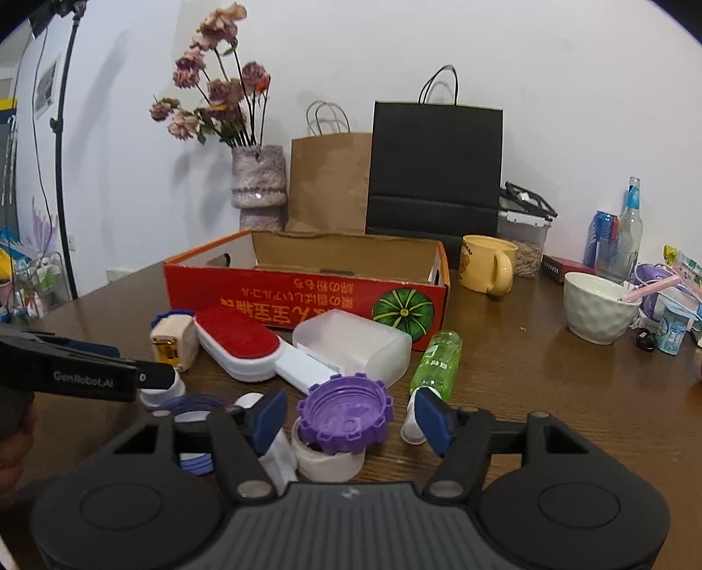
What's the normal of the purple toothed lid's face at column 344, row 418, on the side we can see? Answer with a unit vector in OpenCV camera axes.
x=-0.16, y=-0.93, z=-0.33
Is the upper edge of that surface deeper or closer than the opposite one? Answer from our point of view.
deeper
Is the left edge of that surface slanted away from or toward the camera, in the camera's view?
away
